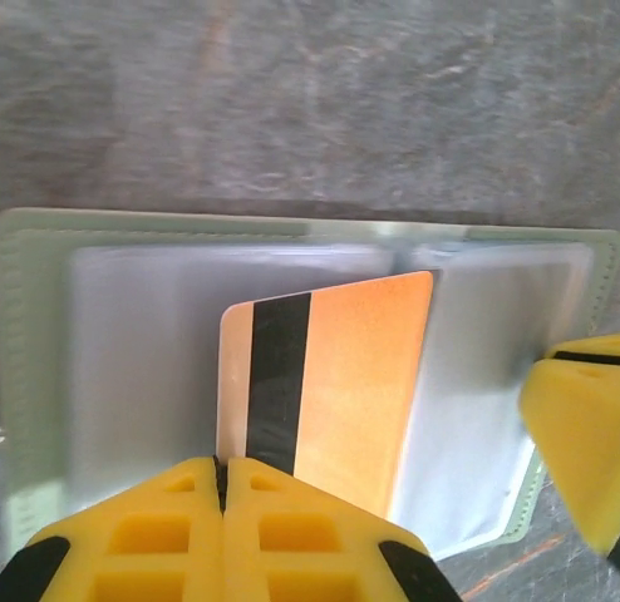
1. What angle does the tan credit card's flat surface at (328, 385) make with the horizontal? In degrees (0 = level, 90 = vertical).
5 degrees
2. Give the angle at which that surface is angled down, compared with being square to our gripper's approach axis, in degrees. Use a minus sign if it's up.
-8
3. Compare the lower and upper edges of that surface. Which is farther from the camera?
lower
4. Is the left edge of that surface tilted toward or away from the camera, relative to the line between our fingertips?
toward
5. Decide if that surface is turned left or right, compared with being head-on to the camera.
right
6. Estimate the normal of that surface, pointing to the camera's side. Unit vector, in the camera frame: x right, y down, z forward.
x=0.56, y=0.28, z=-0.78
